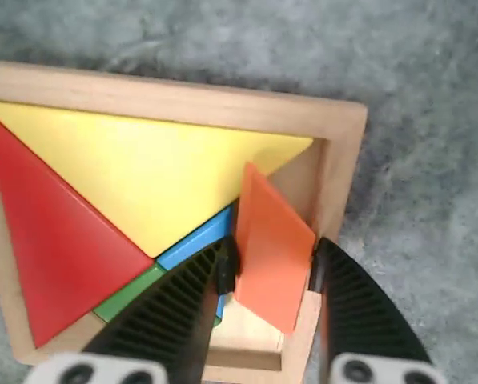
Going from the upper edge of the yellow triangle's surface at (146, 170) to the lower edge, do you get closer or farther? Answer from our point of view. Farther
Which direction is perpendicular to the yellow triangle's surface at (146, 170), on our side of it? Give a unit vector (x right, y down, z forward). [-0.07, 0.50, -0.87]
